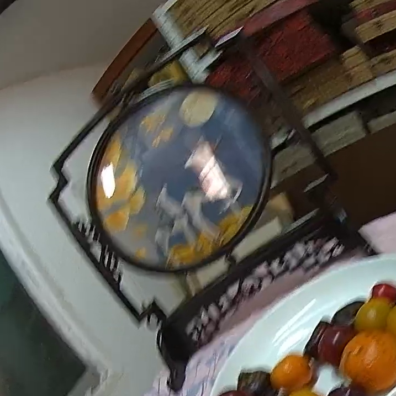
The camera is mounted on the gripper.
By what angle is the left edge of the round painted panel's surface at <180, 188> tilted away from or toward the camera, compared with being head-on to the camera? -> away by 15 degrees
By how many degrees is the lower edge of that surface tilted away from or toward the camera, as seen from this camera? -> 0 degrees
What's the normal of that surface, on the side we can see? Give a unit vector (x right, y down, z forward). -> (-0.21, 0.04, -0.98)
